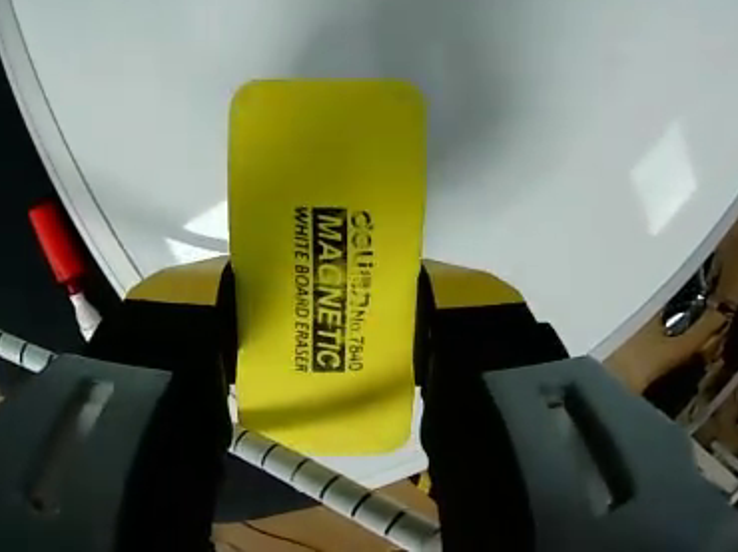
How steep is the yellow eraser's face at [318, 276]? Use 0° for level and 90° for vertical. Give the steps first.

Normal (right, down, forward): [0.12, 0.23, -0.97]
Up: [0.12, 0.41, -0.90]
Result: 11 degrees.

